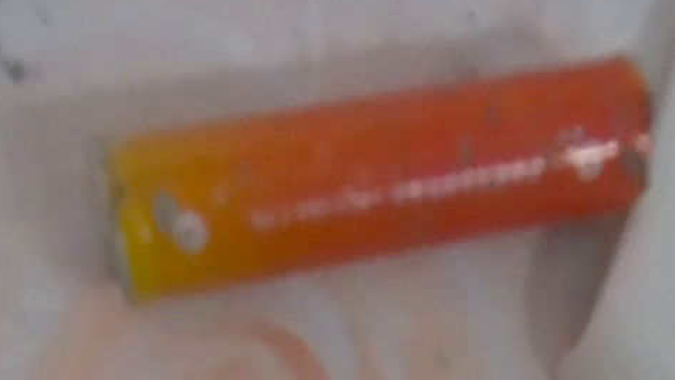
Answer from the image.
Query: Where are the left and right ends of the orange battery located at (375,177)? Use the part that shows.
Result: (103,225) and (650,129)
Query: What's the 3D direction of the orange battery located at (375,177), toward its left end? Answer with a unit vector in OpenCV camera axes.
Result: x=-0.96, y=0.16, z=-0.22
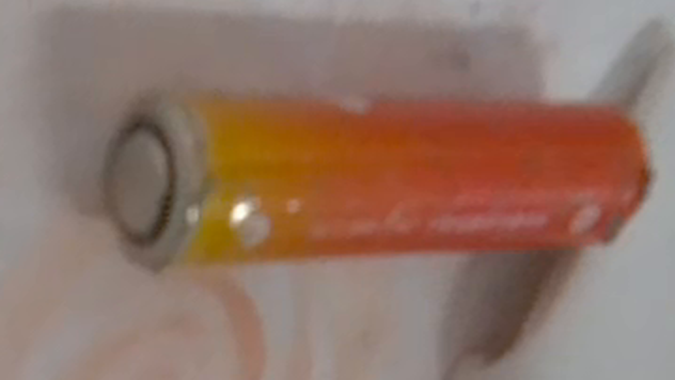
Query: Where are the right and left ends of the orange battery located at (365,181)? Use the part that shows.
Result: (648,181) and (104,180)
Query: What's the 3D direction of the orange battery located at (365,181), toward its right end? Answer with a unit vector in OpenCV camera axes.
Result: x=0.76, y=0.02, z=0.65
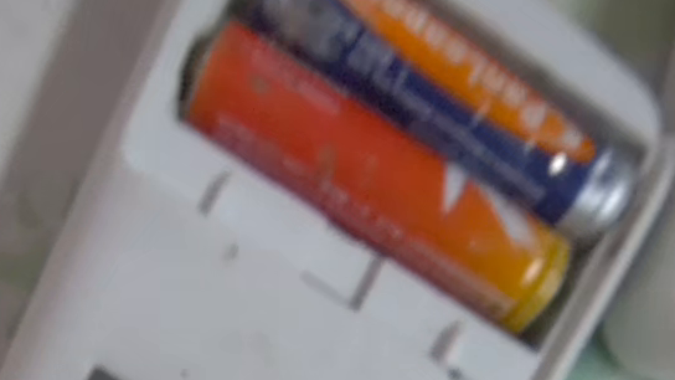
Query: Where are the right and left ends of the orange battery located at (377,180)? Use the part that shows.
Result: (552,301) and (197,56)
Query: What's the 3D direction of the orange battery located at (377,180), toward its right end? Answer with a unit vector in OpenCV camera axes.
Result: x=0.85, y=0.52, z=0.05
